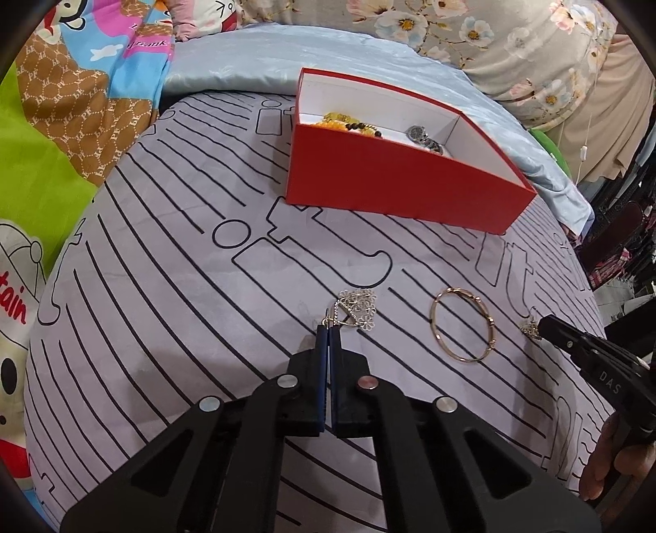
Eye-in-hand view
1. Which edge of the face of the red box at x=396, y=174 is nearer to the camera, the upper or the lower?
Upper
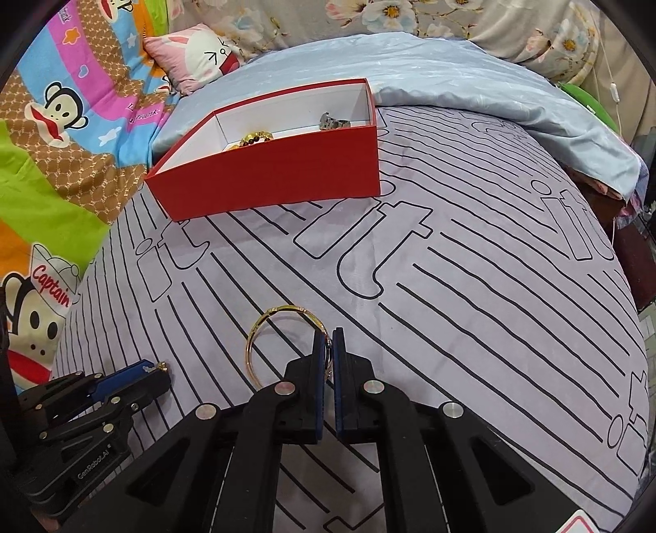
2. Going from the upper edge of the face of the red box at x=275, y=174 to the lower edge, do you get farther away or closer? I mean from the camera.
Farther away
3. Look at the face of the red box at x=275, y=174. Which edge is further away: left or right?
Left
